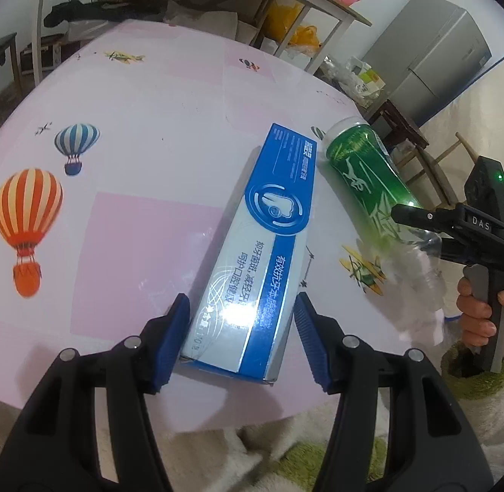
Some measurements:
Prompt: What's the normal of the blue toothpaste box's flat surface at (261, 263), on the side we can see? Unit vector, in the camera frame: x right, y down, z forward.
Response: x=0.27, y=-0.45, z=-0.85

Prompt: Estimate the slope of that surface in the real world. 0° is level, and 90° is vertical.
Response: 8 deg.

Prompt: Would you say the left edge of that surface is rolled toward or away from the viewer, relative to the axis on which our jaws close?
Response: Toward.

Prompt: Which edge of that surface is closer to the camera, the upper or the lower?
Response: Lower.

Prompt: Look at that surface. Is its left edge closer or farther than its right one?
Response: Closer.

